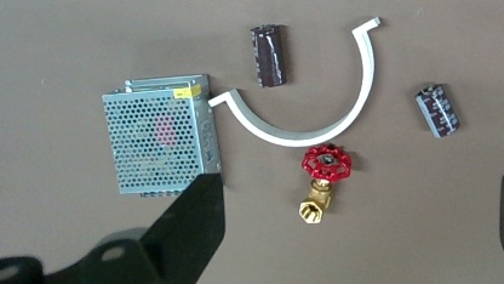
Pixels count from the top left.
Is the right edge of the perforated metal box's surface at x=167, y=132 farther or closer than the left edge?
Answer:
Closer
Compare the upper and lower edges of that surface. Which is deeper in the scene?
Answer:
Lower
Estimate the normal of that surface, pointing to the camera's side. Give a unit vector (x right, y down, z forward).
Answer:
(-0.35, 0.37, -0.86)
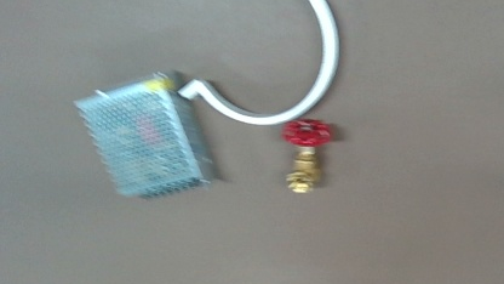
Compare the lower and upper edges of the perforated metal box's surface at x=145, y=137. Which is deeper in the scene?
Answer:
Lower
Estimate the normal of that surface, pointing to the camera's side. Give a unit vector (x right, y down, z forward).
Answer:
(-0.30, 0.26, -0.92)
